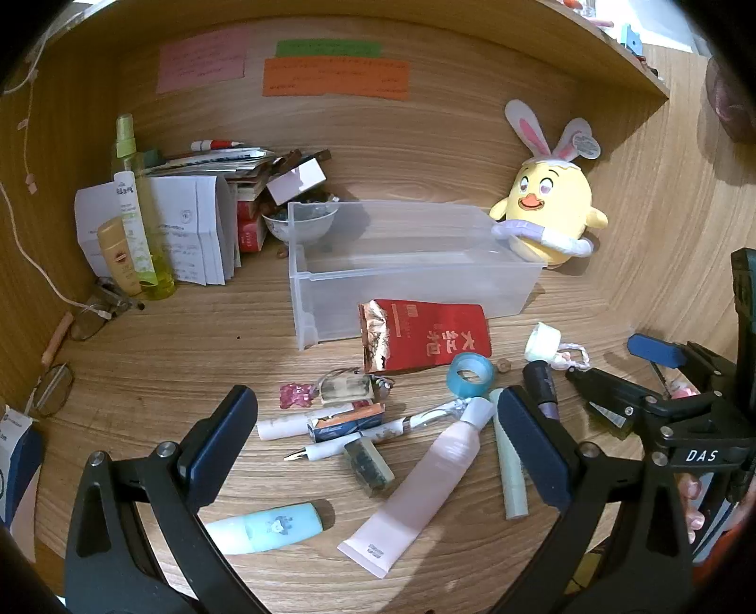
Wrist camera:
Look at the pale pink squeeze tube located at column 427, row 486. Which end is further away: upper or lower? upper
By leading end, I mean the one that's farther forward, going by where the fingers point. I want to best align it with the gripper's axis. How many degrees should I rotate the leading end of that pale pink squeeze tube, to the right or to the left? turn it left by 41°
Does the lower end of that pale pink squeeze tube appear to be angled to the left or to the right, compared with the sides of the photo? left
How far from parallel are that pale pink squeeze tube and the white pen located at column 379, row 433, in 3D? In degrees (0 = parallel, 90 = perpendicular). 31°
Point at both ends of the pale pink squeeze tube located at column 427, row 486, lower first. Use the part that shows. column 361, row 566 and column 484, row 398
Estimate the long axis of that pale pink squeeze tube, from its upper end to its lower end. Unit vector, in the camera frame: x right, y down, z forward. [-0.61, 0.51, -0.61]
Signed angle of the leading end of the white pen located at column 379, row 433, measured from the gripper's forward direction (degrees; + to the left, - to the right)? -69
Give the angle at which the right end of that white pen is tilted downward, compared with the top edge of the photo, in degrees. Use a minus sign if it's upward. -17
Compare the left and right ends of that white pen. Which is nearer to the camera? left
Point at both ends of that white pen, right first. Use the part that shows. column 471, row 399 and column 283, row 457
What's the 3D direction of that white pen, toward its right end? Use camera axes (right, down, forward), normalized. [0.93, -0.17, 0.34]
